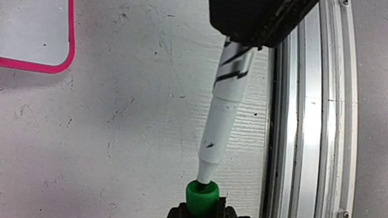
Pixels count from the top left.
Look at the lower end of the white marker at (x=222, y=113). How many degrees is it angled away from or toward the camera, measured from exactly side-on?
15° away
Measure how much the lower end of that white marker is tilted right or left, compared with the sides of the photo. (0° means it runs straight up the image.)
15° left
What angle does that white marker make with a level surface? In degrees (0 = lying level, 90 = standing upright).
24°
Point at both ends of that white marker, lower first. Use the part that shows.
(x=202, y=183) and (x=240, y=42)
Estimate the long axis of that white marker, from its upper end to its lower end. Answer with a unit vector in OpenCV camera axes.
(-0.23, 0.94, 0.26)
